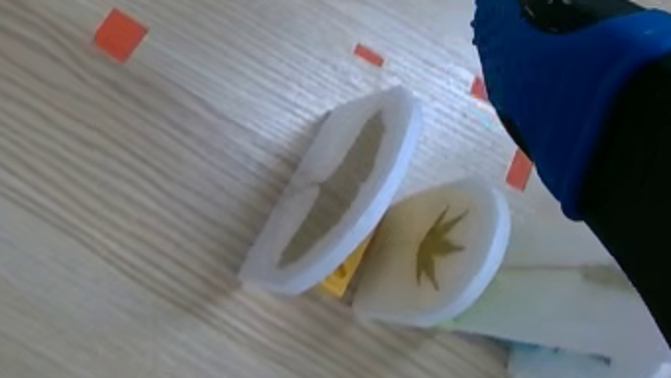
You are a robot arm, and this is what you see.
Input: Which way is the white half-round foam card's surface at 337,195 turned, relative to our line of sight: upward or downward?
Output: Up.
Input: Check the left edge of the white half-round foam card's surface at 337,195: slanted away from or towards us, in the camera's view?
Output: Away.
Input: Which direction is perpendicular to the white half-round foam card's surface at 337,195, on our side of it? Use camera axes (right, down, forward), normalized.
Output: (-0.78, -0.55, -0.31)
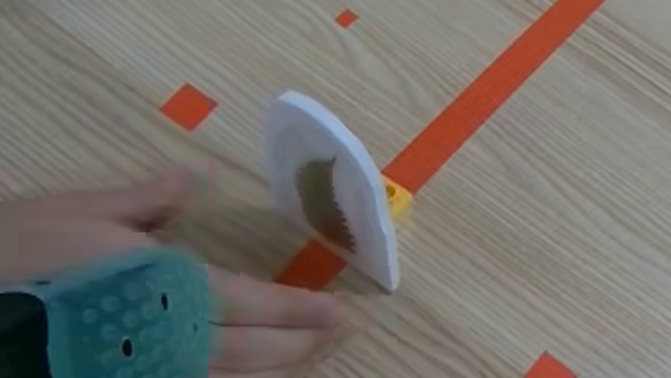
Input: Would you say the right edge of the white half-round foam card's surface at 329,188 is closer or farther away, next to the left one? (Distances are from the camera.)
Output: Closer.
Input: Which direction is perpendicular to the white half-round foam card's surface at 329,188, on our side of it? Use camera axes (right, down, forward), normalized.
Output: (-0.65, 0.67, -0.37)
